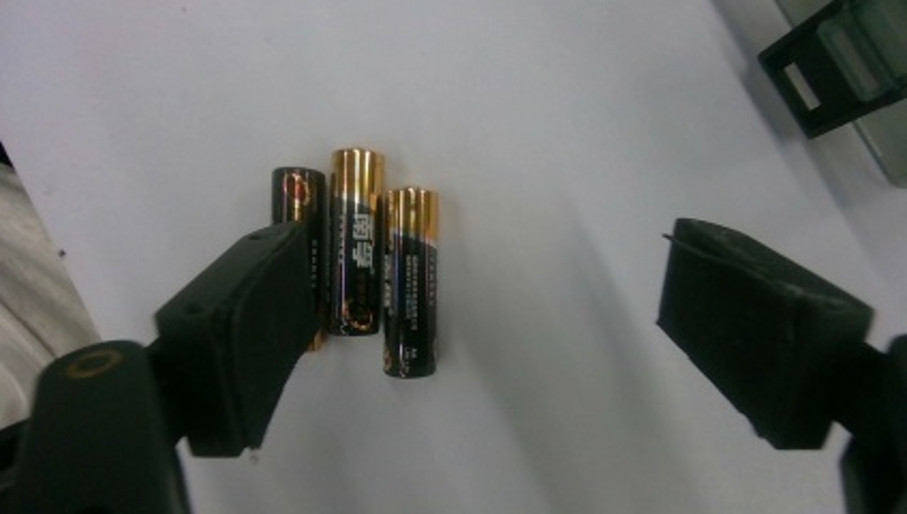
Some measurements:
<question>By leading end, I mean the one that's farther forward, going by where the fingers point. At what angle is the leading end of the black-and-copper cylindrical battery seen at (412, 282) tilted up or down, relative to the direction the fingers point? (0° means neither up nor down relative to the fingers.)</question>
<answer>up by 72 degrees</answer>
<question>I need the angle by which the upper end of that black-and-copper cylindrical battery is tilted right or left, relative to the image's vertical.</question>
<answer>right by 1 degree</answer>
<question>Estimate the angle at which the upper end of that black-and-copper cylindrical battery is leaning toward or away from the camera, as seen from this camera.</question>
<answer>toward by 3 degrees</answer>
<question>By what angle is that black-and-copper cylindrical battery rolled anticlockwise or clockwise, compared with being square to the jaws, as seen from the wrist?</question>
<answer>0 degrees</answer>
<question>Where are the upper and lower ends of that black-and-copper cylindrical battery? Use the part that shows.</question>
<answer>(413, 189) and (410, 377)</answer>
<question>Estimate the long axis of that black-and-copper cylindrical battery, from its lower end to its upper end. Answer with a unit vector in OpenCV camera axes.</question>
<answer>x=0.01, y=-1.00, z=0.00</answer>
